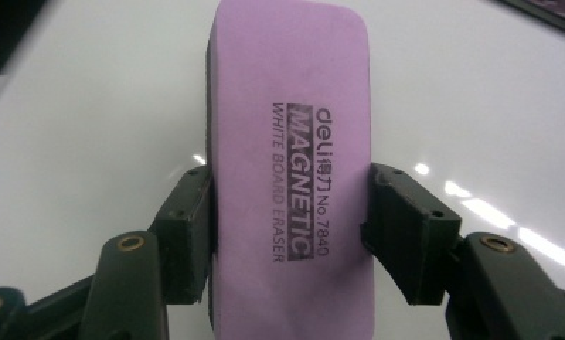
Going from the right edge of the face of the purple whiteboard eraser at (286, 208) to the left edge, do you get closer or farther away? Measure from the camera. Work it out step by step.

Normal (right, down, forward): (0.27, 0.01, -0.96)
Result: Closer

